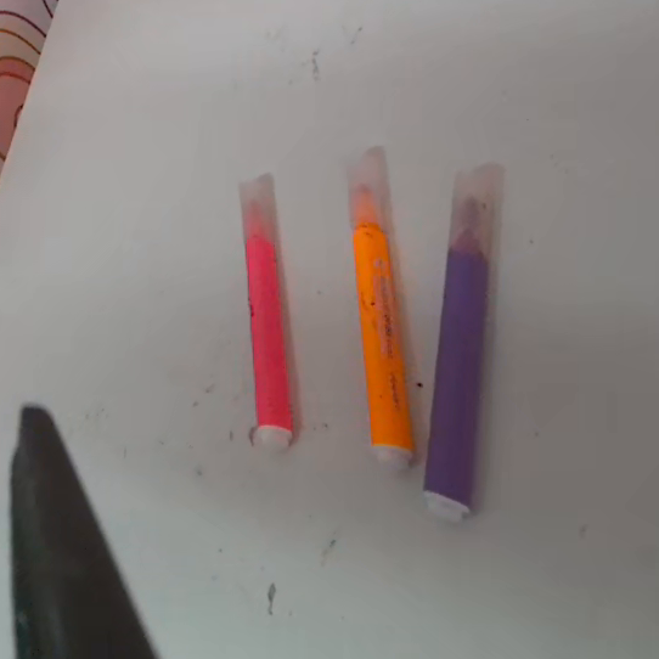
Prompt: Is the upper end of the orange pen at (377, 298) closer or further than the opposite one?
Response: Further.

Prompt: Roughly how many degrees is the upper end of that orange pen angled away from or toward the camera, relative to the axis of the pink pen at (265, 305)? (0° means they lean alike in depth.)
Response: 1° toward.

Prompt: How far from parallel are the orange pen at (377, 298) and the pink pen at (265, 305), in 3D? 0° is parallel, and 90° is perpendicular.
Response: 4°.

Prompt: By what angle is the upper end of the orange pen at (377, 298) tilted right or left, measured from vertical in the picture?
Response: 5° left.

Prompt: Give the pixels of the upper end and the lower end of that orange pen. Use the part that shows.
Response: (363, 147) and (393, 465)

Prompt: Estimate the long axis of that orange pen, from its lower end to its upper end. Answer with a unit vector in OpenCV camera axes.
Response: (0.02, -0.89, 0.45)

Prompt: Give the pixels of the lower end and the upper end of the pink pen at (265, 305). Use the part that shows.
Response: (276, 450) and (255, 174)

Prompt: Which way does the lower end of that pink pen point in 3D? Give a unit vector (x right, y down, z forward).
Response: (0.05, 0.88, -0.47)

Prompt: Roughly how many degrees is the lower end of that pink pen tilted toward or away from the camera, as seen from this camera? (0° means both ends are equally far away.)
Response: 30° toward.

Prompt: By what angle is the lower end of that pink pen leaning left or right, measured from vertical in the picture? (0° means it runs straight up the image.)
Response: 4° right.

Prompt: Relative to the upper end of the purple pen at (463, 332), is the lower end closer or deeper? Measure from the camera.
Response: Closer.

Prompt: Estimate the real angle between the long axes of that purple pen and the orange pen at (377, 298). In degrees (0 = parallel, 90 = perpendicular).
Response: 15°.

